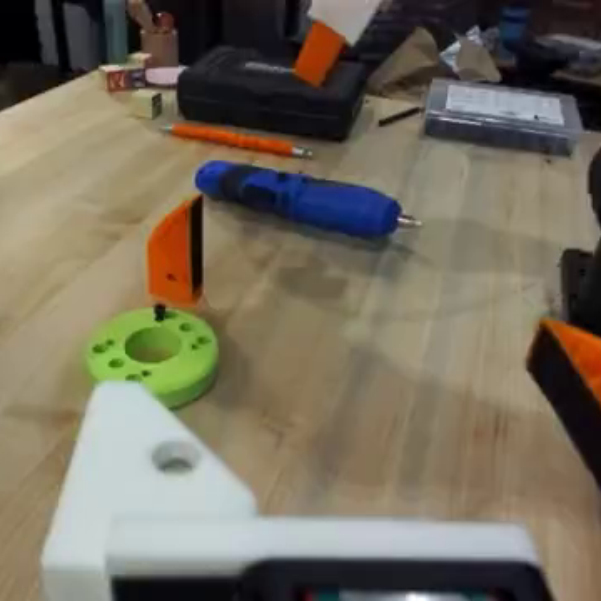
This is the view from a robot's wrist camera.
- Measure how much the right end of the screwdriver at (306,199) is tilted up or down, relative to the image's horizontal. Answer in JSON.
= {"direction": "down", "degrees": 14}
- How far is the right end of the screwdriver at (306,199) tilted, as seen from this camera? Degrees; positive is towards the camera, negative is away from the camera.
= 19
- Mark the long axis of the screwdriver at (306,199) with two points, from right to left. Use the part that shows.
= (418,228) and (196,172)
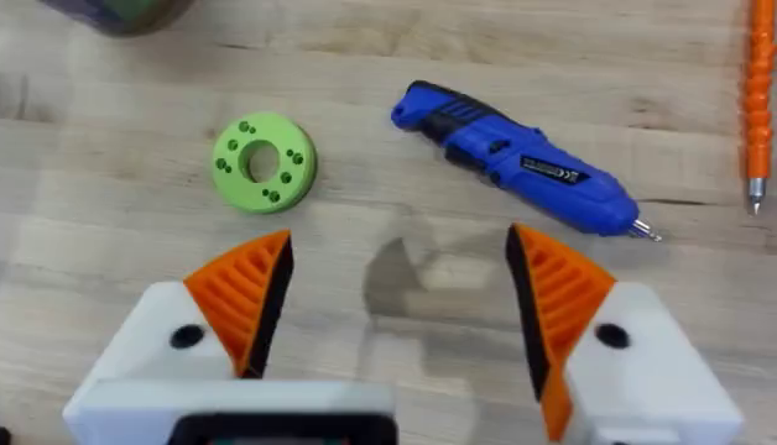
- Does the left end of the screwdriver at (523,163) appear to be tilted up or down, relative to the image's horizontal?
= up
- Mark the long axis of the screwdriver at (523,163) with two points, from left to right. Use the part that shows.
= (402,92) and (659,241)
